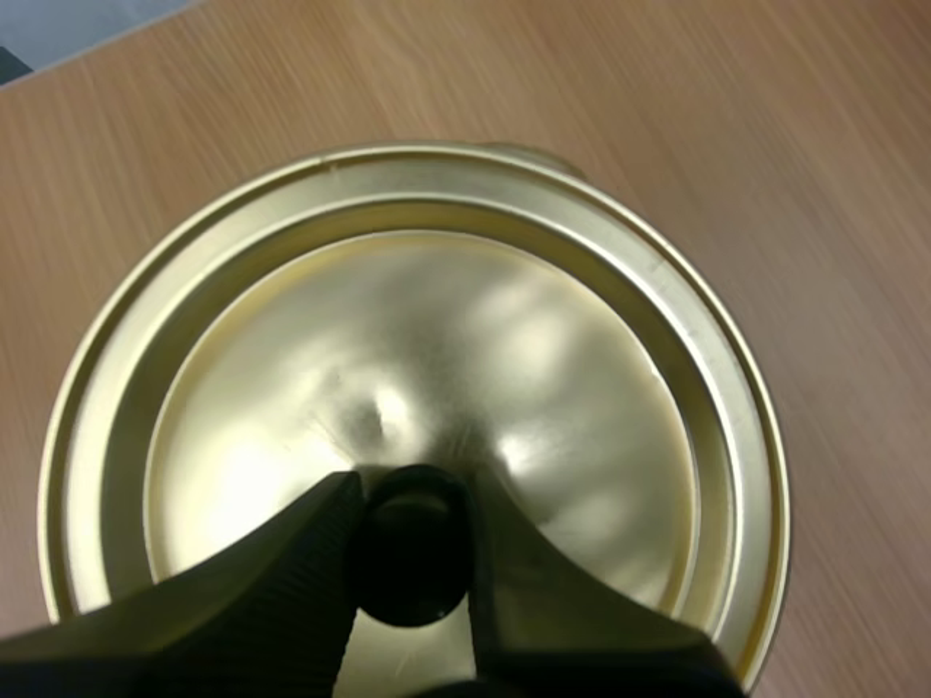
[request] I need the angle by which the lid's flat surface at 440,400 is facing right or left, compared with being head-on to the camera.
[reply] Left by 4 degrees.
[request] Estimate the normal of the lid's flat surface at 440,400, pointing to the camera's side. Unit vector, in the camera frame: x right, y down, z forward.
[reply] (-0.02, -0.11, -0.99)
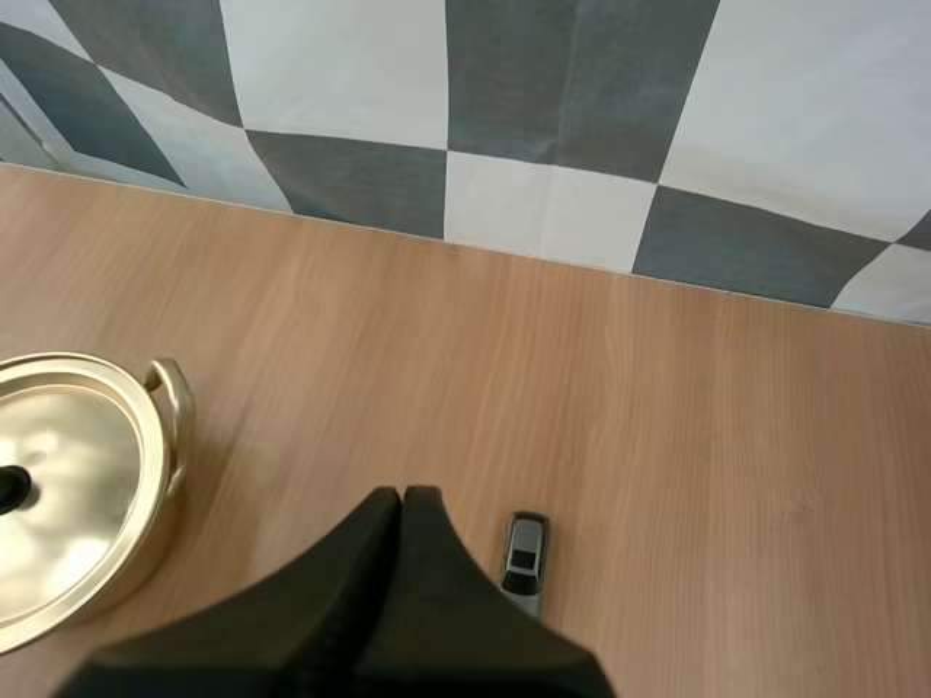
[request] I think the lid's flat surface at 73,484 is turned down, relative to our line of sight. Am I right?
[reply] No.
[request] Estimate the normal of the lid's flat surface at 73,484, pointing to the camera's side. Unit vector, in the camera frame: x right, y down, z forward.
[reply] (0.07, -0.50, -0.86)
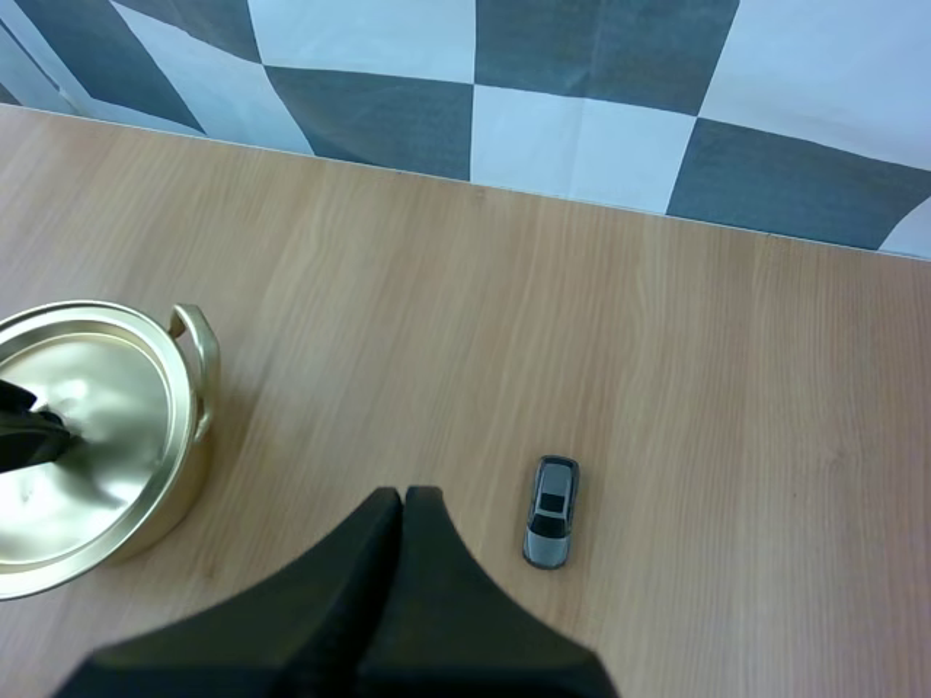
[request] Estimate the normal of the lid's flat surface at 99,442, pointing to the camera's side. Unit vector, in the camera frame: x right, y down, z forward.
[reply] (0.01, -0.42, -0.91)
